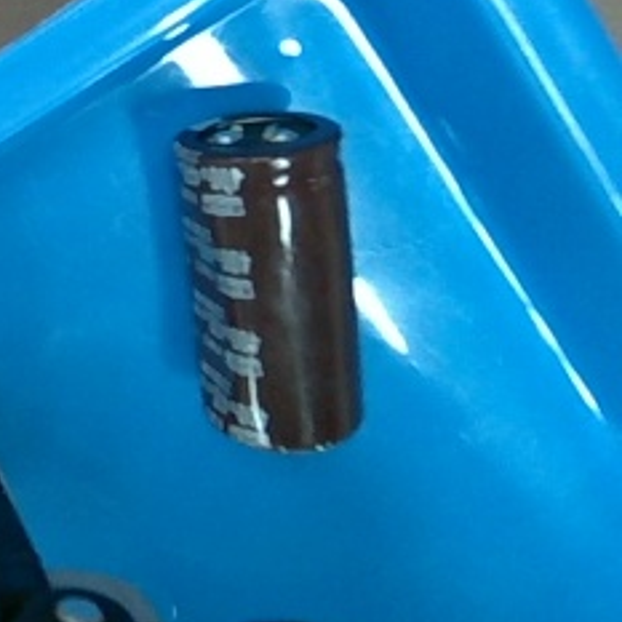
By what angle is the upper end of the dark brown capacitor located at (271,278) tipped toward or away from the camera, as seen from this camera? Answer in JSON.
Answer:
{"direction": "toward", "degrees": 26}
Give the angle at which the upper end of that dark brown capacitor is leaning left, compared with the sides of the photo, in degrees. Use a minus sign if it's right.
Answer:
5
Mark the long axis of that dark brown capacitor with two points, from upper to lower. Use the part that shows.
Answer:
(256,114) and (286,450)
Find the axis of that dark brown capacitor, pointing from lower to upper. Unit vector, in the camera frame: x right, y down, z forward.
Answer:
(-0.03, -0.89, -0.46)
